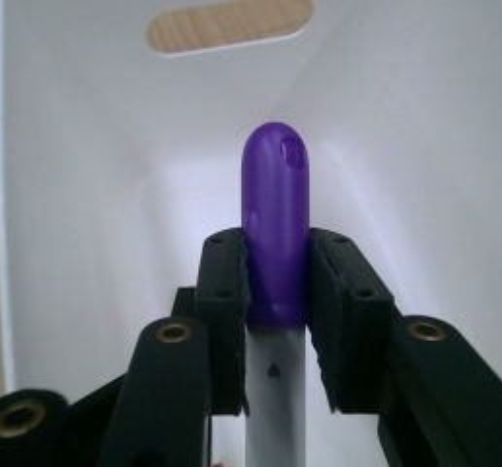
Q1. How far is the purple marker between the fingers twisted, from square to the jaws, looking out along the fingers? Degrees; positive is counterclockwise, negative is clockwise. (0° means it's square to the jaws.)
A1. 1

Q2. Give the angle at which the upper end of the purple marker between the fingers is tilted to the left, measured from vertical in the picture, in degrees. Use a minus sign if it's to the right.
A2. 2

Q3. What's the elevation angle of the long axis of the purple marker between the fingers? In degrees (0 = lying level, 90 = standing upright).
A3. 13 degrees

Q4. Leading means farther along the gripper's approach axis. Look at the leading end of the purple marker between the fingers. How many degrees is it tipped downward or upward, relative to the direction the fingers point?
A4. 62 degrees up

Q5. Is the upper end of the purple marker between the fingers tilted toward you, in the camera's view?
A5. Nope

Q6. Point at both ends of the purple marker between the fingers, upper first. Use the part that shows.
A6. (x=275, y=123) and (x=283, y=328)

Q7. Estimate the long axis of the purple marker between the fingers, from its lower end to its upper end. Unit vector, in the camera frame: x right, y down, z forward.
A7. [-0.02, -0.98, 0.17]

